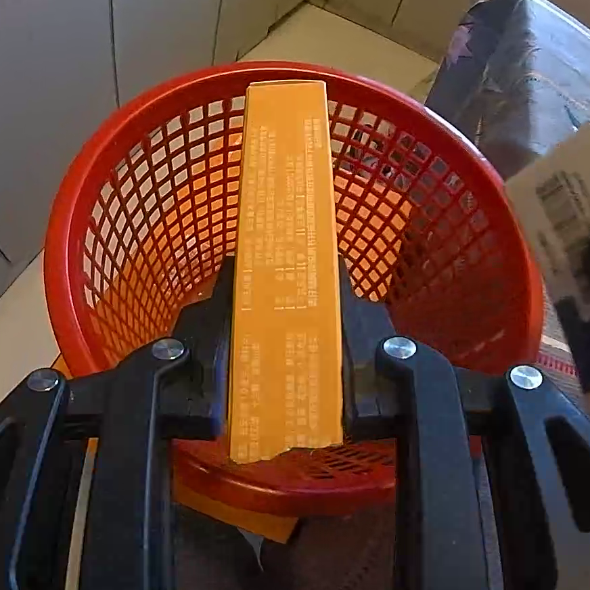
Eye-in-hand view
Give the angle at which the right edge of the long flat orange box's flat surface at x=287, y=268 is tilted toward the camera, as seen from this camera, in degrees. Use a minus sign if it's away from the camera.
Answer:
2
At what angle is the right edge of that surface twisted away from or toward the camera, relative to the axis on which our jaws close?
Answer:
3° toward the camera
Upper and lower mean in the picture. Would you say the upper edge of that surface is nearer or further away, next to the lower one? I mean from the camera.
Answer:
further away
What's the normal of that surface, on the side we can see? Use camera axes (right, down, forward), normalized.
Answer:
x=-0.01, y=-0.25, z=-0.97
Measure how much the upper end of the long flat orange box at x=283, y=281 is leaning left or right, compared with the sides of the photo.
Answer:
1° right
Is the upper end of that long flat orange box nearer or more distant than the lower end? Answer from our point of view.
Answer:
more distant
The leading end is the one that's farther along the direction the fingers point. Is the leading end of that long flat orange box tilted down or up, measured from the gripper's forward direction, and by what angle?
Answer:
41° up
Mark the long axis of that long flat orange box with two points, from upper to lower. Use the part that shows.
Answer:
x=287, y=79 and x=279, y=479
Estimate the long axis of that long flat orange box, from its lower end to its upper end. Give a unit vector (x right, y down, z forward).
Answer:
x=0.01, y=-0.97, z=0.25
